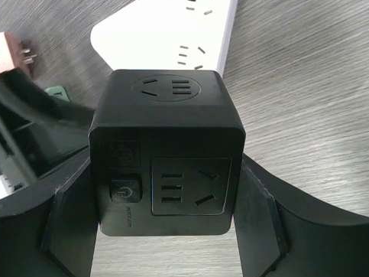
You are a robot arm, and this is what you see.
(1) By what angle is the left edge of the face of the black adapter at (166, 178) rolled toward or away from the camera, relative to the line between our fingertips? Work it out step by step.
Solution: Normal (right, down, forward): (0.06, 0.51, -0.86)
Line between the fingertips: (1.00, 0.01, 0.04)
Result: 2° toward
